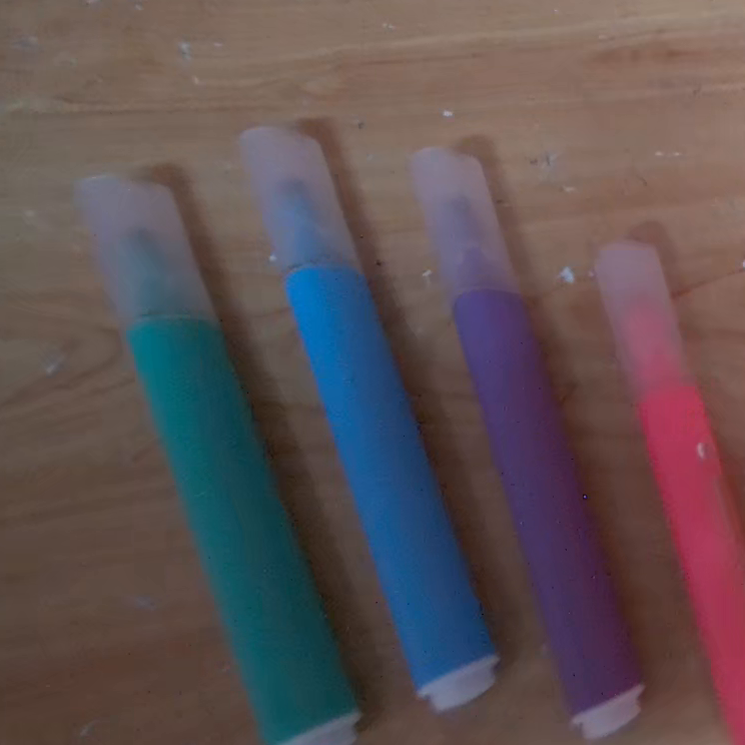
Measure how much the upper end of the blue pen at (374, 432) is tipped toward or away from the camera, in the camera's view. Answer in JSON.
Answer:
{"direction": "away", "degrees": 23}
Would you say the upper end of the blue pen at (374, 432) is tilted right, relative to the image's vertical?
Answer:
no
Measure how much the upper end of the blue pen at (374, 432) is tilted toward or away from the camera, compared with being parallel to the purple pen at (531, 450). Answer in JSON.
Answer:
{"direction": "away", "degrees": 2}
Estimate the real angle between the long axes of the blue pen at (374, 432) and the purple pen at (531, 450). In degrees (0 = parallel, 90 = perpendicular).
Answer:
3 degrees
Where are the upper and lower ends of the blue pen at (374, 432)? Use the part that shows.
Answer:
(272, 127) and (465, 702)
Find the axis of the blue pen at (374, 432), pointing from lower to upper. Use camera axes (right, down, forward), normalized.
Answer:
[-0.24, -0.88, 0.41]
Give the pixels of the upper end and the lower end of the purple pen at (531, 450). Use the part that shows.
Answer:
(440, 148) and (617, 730)
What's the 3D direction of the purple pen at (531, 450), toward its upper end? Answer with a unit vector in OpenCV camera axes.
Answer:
[-0.20, -0.90, 0.38]
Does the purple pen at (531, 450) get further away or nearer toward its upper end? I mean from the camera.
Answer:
further away
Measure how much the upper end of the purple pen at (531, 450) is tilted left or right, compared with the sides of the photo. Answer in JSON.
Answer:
{"direction": "left", "degrees": 17}
